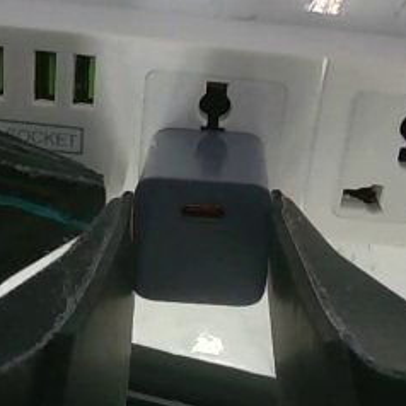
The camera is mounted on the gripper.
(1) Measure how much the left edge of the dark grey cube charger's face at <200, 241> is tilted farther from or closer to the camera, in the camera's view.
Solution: 1° farther from the camera.
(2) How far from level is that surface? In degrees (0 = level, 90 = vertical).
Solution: 7°.
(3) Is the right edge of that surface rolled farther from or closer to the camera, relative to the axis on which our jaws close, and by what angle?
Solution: 0°.
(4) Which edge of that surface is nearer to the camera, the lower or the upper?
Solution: The upper edge.
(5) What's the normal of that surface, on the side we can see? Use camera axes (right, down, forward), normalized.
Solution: (-0.01, 0.34, -0.94)
